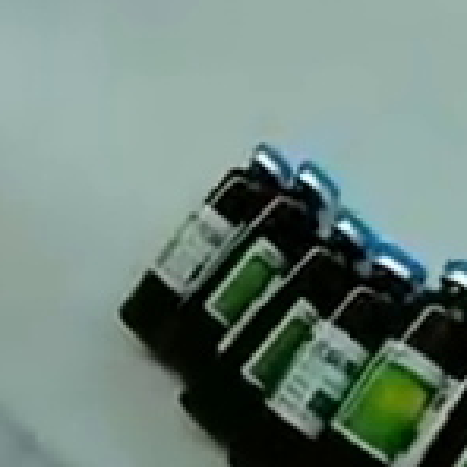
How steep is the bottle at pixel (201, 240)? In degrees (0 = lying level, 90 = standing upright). 1°
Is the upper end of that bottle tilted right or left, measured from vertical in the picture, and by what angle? right by 40°
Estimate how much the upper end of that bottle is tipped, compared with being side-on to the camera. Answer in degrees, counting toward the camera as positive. -2
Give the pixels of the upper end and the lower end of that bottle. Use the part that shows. (278, 152) and (129, 330)
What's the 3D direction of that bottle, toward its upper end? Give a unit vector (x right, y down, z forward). x=0.67, y=-0.74, z=0.07
